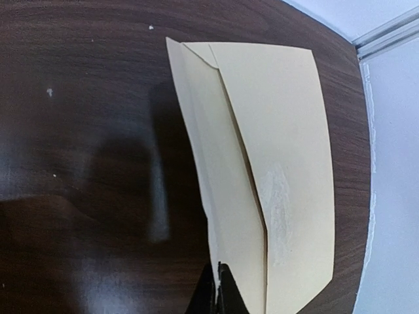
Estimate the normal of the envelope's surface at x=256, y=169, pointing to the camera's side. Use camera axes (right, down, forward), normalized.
(0.35, -0.10, -0.93)
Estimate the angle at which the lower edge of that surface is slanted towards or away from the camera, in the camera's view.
Towards the camera by 4 degrees
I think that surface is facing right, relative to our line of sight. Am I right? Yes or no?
Yes
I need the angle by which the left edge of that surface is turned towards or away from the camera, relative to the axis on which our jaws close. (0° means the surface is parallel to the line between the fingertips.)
Towards the camera by 22 degrees
